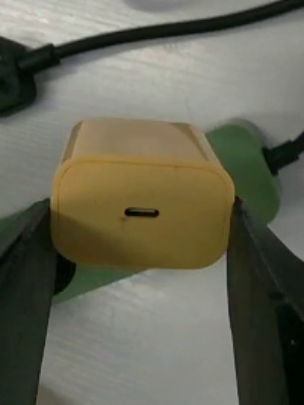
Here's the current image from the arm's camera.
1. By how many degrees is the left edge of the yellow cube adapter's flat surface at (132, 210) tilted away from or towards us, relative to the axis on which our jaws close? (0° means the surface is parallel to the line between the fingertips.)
towards by 2°
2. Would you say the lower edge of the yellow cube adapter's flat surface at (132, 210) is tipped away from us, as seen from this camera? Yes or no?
yes
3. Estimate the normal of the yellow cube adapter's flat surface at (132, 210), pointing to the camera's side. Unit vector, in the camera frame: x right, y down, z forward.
x=0.01, y=0.41, z=-0.91
